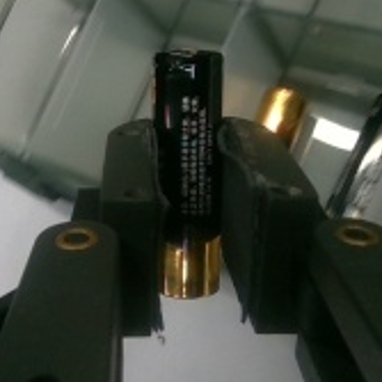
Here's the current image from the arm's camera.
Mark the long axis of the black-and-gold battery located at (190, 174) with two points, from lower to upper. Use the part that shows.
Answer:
(197, 298) and (183, 50)
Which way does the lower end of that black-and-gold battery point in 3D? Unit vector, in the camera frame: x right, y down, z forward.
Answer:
x=0.05, y=0.96, z=0.26
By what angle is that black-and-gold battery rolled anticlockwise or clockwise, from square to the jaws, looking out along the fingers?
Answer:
anticlockwise by 5 deg
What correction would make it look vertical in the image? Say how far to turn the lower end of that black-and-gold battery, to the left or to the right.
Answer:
turn it left by 3 deg
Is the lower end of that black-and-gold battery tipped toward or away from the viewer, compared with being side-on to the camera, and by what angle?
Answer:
away by 14 deg
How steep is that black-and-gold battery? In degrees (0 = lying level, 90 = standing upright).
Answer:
26 deg
